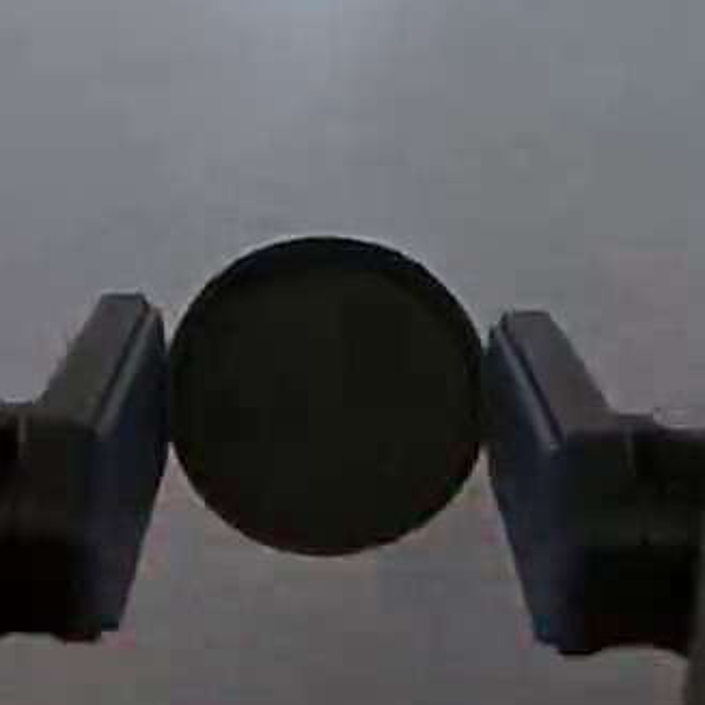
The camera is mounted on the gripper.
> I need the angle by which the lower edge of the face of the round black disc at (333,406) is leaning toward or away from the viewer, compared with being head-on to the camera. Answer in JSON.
{"direction": "away", "degrees": 7}
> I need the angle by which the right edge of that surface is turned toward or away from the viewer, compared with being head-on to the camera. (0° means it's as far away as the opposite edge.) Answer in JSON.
{"direction": "toward", "degrees": 5}
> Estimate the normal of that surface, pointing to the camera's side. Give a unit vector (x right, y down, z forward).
x=-0.07, y=0.08, z=-0.99
